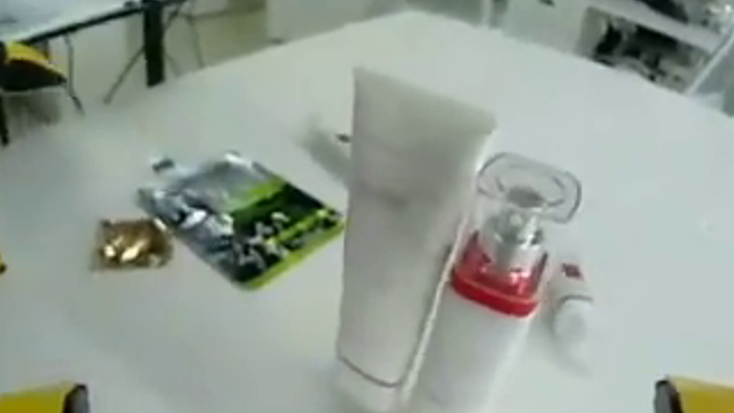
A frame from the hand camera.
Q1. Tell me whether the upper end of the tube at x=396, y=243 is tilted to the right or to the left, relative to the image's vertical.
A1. Right.

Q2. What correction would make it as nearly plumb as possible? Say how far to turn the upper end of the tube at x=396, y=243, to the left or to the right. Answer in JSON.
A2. {"turn": "right", "degrees": 1}

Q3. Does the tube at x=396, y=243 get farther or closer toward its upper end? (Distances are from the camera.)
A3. Closer.

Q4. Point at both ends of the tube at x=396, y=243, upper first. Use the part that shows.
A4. x=425, y=76 and x=364, y=409

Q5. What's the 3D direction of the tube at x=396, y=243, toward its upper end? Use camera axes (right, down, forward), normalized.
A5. (0.12, -0.85, -0.51)

